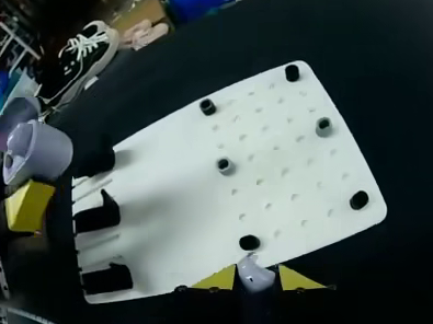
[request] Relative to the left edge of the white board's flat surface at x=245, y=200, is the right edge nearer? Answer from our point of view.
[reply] Yep
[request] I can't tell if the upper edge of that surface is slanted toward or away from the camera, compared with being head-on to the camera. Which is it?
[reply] Away from the camera
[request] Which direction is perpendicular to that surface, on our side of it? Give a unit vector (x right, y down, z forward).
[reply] x=-0.36, y=-0.34, z=-0.87
